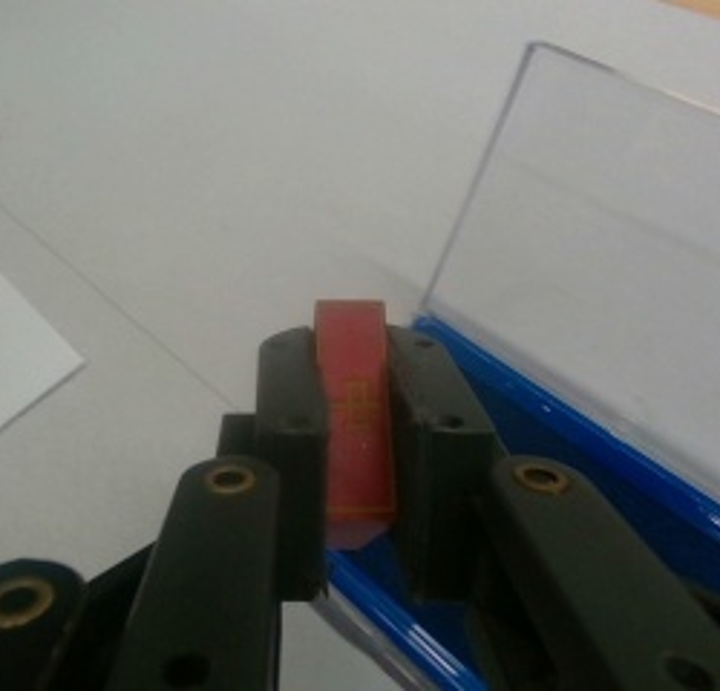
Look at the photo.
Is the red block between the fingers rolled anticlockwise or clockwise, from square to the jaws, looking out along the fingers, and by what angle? 0°.
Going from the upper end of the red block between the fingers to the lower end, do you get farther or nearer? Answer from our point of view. Nearer.
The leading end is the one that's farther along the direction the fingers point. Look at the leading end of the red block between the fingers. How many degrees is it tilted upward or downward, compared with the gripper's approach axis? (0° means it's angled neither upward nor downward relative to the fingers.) Upward by 46°.
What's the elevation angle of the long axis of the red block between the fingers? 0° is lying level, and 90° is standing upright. 7°.
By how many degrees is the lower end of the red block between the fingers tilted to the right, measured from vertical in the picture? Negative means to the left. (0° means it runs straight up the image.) 3
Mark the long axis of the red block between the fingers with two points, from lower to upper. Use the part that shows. [365, 548] and [354, 299]
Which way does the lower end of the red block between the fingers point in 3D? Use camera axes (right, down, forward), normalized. x=0.04, y=0.90, z=-0.43
